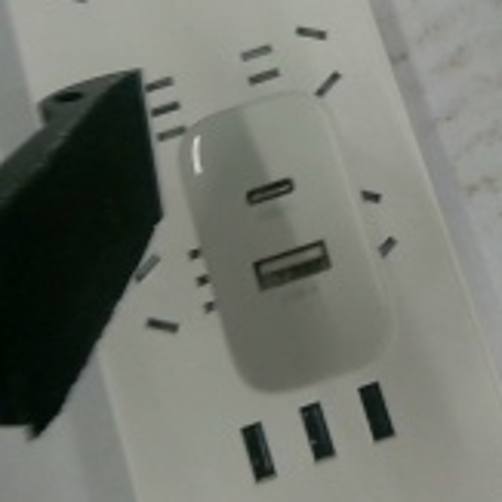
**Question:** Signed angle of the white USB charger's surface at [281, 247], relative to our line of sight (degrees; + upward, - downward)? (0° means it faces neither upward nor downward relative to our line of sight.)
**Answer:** 0

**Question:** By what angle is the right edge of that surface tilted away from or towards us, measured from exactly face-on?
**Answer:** towards by 8 degrees

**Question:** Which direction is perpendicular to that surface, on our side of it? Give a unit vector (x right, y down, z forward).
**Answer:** [-0.19, 0.01, -0.98]

